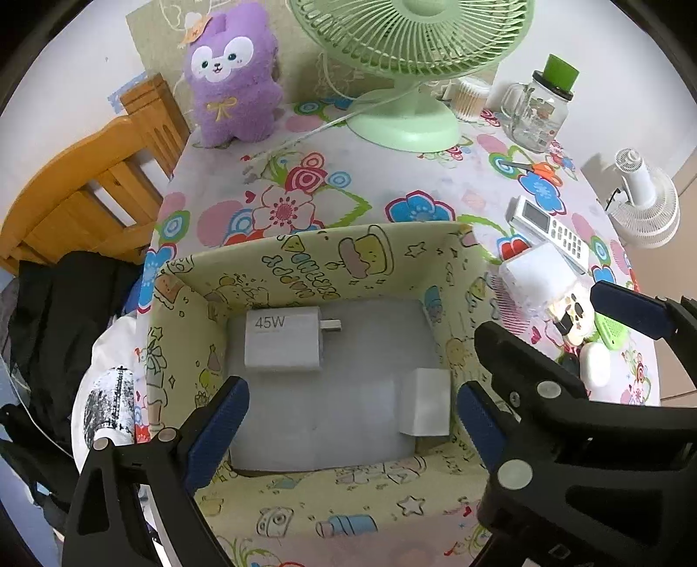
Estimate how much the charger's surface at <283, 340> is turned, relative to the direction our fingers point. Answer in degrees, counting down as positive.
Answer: -34
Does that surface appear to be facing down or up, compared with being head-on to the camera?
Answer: up
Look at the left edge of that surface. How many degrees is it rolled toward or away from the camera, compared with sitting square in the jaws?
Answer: away by 1 deg
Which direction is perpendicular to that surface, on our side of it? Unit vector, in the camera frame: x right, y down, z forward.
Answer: (-0.02, -0.39, -0.92)
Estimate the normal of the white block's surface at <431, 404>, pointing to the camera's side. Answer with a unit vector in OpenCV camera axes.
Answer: (-0.02, -0.43, -0.90)
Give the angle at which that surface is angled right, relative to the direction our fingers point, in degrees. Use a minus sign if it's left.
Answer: -1
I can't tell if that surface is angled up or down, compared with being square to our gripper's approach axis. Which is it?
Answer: up
